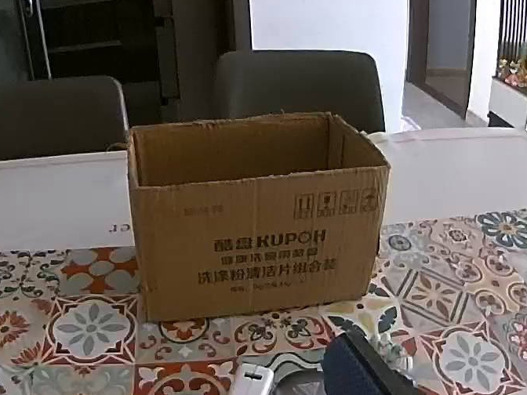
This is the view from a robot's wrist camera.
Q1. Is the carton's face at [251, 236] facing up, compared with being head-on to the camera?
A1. no

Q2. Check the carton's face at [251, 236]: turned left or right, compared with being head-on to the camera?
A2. right

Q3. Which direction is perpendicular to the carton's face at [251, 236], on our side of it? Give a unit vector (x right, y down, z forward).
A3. x=0.23, y=0.49, z=-0.84

